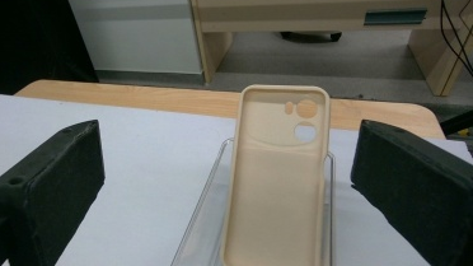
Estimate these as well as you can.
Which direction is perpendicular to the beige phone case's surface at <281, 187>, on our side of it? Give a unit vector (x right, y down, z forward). (-0.19, -0.21, -0.96)
